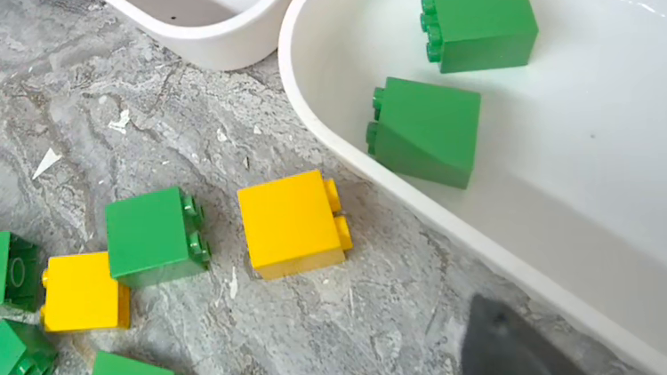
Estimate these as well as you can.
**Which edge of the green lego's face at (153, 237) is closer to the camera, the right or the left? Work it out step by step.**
Normal (right, down, forward): [-0.09, -0.26, -0.96]
Result: Right.

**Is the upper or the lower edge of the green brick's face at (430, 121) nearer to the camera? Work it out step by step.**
Normal (right, down, forward): [-0.08, -0.23, -0.97]
Result: Lower.

